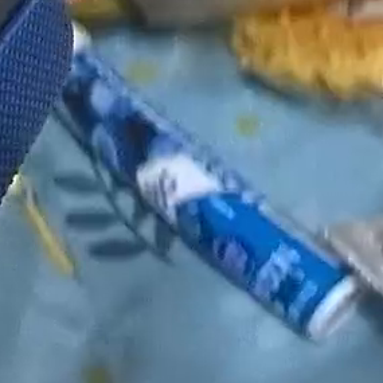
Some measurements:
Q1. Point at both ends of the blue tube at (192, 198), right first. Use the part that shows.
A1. (342, 317) and (54, 66)

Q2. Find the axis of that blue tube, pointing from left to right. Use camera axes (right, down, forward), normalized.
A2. [0.67, 0.61, -0.43]

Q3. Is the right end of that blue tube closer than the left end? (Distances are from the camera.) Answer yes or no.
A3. yes

